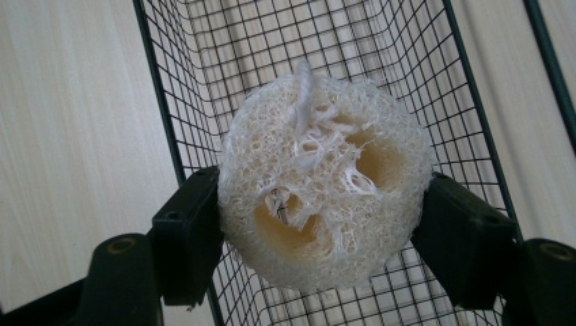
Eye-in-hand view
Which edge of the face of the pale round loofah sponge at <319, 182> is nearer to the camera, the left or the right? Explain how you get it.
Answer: Normal (right, down, forward): x=0.08, y=0.15, z=-0.99
Result: The left edge
